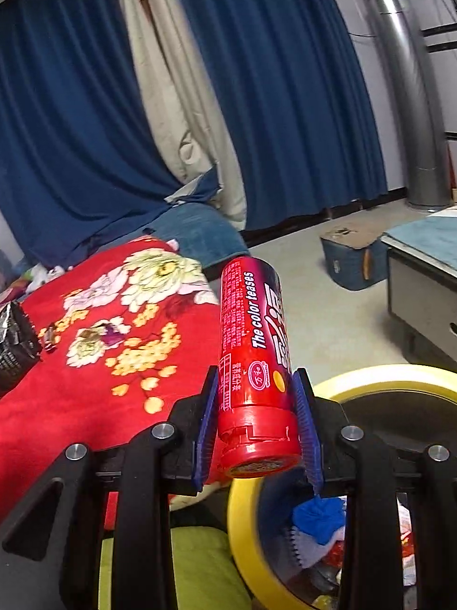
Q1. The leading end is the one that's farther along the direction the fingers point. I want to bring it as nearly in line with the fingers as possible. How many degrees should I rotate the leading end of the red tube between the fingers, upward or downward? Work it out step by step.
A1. Ends: upper (x=249, y=256); lower (x=263, y=476)
Axis, lower to upper (right, down, forward): (0.01, -0.76, 0.65)
Fingers: (0.09, -0.26, 0.96)
Result: turn it downward by 34°

